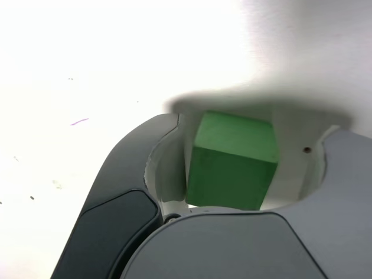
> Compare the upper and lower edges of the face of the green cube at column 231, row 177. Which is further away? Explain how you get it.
Normal (right, down, forward): (-0.19, 0.44, -0.88)
Result: lower
